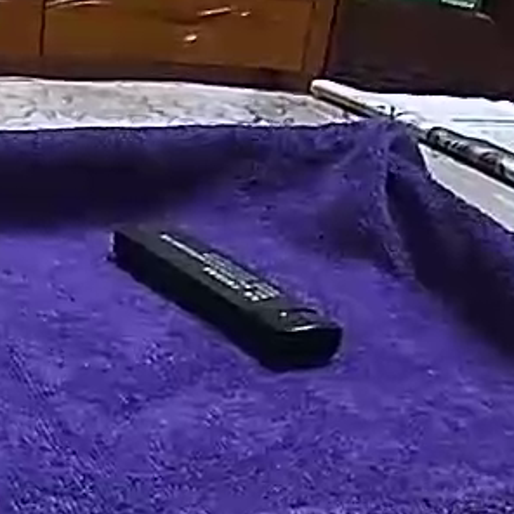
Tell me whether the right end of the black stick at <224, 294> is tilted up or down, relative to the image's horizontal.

Down.

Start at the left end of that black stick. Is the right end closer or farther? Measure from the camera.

Closer.

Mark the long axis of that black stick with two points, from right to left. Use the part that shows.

<333, 359> and <113, 233>

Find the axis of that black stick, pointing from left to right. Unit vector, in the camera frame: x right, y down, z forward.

x=0.67, y=0.36, z=-0.65

